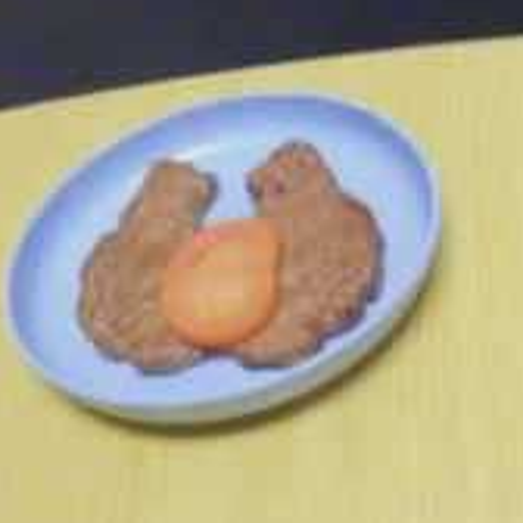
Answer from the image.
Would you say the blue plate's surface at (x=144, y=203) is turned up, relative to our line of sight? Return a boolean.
True
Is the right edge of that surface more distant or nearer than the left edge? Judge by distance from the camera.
Nearer.
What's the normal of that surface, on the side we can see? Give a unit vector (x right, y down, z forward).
x=-0.23, y=-0.66, z=-0.72
